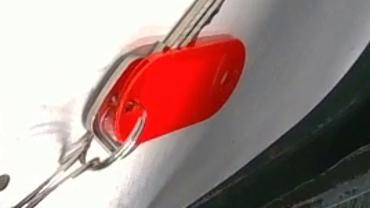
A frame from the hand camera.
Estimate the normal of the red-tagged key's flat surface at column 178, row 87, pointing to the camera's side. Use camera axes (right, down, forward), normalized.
(0.75, 0.44, -0.49)
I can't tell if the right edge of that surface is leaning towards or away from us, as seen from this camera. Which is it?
away
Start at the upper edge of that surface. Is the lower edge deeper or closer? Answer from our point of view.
deeper
